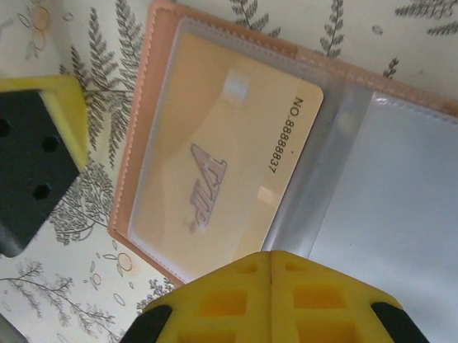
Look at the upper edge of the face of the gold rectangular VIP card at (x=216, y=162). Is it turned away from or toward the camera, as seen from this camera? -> Toward the camera
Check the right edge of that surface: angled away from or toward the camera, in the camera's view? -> Toward the camera
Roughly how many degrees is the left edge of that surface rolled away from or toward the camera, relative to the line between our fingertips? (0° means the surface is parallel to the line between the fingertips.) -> 27 deg away from the camera
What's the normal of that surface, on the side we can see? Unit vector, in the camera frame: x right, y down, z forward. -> (-0.54, 0.20, -0.81)
